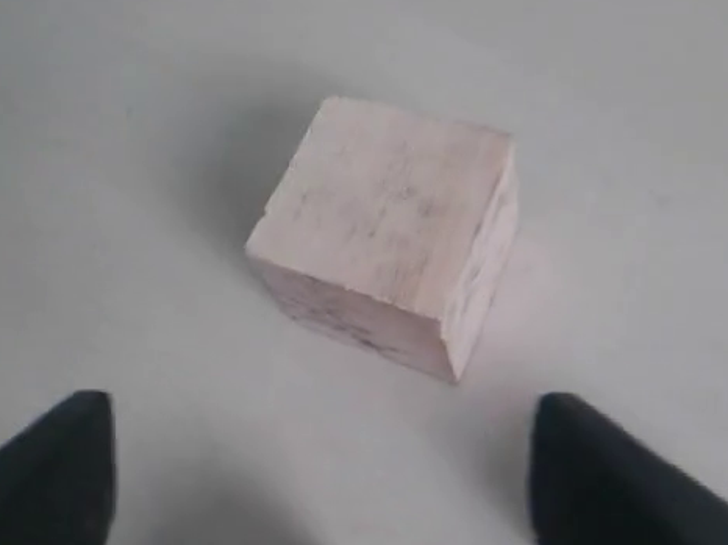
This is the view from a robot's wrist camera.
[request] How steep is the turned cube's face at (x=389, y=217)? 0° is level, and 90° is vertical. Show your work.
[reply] Normal (right, down, forward): [-0.17, -0.40, -0.90]
Up: [-0.18, -0.41, -0.89]
Result: 1 degree.
